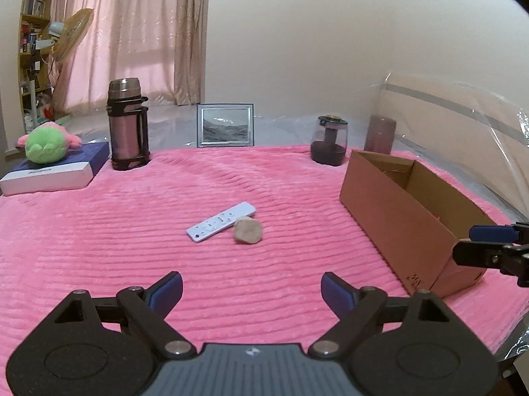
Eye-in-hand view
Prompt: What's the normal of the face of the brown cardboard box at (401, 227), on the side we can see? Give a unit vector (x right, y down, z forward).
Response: (-0.98, 0.01, -0.21)

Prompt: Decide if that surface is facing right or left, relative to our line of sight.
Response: Left.

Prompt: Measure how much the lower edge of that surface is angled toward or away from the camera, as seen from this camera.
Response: 4 deg away from the camera.

